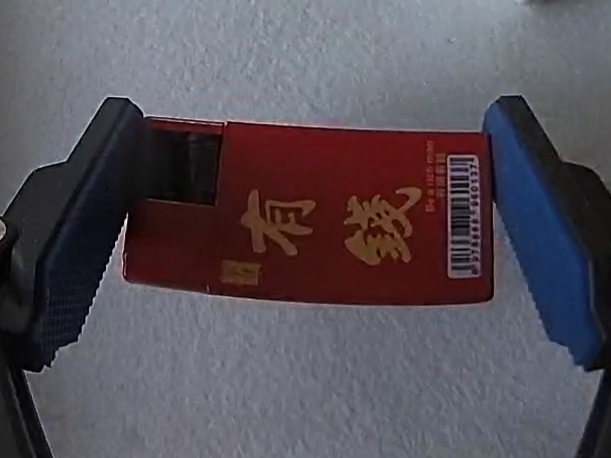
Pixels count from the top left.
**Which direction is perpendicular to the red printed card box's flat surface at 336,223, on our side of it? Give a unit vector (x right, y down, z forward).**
(-0.01, -0.12, -0.99)

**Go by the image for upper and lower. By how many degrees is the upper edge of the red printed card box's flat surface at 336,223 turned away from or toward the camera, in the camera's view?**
7 degrees away

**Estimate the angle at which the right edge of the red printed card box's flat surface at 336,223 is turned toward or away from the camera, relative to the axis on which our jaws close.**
1 degree toward

